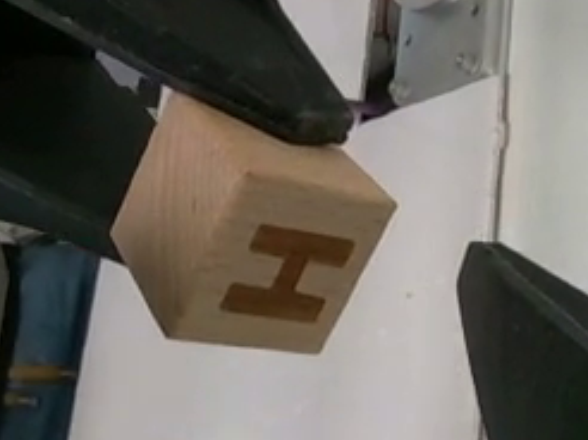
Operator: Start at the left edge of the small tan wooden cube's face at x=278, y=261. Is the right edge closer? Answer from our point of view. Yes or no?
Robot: no
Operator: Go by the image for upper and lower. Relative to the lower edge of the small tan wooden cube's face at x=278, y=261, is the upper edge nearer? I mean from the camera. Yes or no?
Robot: yes
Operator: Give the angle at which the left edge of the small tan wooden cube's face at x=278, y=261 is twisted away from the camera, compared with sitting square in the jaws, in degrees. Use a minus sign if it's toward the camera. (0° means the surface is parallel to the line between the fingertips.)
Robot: -18
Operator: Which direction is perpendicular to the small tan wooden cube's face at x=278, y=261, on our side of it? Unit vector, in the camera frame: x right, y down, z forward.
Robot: (0.36, 0.50, -0.79)
